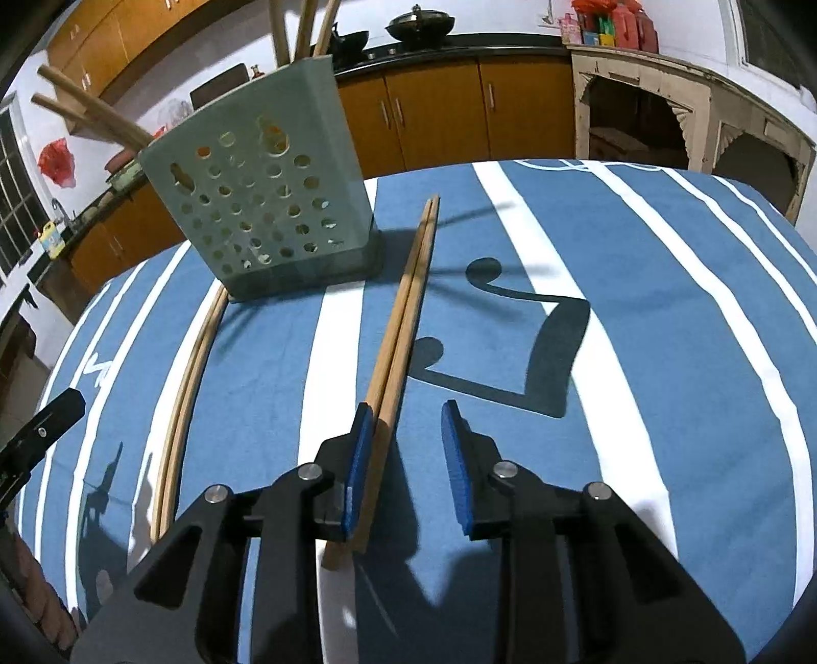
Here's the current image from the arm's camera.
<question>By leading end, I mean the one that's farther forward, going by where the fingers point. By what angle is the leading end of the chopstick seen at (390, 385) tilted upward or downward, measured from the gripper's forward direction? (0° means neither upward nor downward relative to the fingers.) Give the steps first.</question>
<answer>Ends: upper (430, 193); lower (353, 575)
Axis, lower to upper (right, down, forward): [0.15, -0.78, 0.61]
Fingers: [0.00, -0.26, 0.97]
Result: 37 degrees up</answer>
